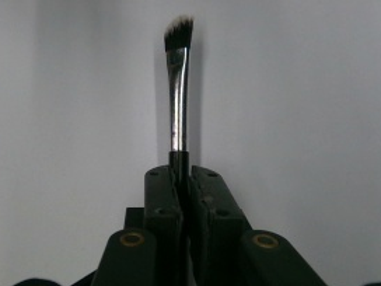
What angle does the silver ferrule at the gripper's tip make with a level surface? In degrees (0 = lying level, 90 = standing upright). 12 degrees
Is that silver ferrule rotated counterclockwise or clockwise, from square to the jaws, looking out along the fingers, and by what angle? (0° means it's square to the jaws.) 0 degrees
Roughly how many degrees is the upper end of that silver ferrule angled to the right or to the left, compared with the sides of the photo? 0 degrees
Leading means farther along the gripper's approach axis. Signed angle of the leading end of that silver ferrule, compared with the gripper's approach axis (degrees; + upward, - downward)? 71
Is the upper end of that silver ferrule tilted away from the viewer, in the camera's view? yep
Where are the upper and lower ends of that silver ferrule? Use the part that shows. x=178, y=48 and x=178, y=150
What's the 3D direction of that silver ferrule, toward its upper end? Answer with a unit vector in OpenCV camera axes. x=-0.01, y=-1.00, z=0.10
